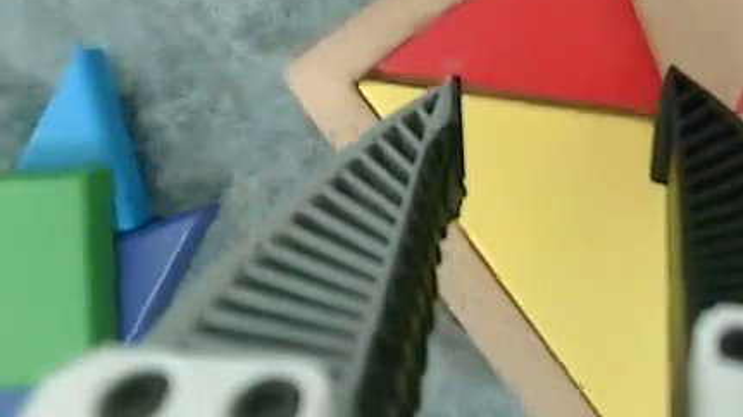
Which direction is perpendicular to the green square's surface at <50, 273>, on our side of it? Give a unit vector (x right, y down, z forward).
[-0.17, 0.17, -0.97]

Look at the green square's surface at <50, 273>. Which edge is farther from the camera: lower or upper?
lower

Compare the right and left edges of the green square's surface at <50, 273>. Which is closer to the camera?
right

